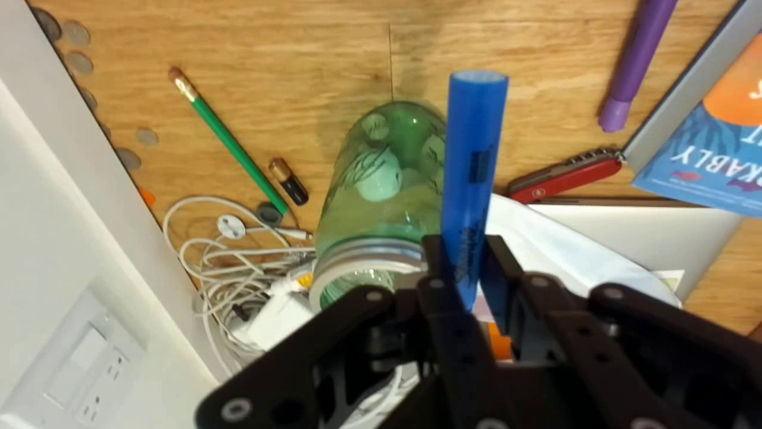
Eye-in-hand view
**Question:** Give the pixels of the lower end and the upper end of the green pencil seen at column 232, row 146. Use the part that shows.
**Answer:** column 287, row 213 and column 170, row 68

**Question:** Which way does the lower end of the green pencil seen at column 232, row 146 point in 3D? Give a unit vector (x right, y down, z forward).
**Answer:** x=0.42, y=0.68, z=0.61

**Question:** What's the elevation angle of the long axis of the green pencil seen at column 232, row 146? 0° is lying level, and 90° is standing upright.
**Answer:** 1°

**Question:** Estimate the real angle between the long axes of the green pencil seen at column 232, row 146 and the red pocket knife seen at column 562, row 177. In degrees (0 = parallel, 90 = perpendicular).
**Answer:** 84°

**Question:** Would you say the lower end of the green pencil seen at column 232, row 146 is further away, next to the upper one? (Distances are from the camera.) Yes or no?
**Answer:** Yes

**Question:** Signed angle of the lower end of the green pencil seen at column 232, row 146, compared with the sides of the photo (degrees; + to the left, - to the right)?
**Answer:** -39

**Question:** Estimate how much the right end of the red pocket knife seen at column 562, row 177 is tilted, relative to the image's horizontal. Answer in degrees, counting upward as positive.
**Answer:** 20

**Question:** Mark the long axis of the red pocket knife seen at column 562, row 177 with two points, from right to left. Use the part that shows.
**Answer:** column 621, row 156 and column 508, row 196

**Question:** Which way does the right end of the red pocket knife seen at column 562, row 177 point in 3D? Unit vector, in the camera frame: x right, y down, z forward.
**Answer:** x=0.86, y=-0.33, z=-0.39

